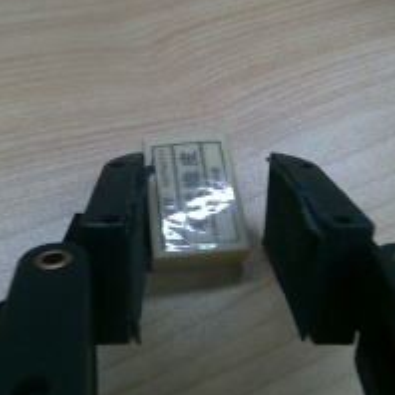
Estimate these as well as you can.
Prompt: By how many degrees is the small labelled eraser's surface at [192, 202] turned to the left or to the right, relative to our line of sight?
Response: Right by 5 deg.

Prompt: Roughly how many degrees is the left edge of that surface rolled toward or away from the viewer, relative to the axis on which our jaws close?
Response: Toward by 2 deg.

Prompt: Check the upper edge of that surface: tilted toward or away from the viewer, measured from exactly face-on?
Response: Away.

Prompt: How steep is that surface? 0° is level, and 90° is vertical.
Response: 1 deg.

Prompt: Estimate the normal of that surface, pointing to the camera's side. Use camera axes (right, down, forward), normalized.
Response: x=0.09, y=-0.45, z=-0.89

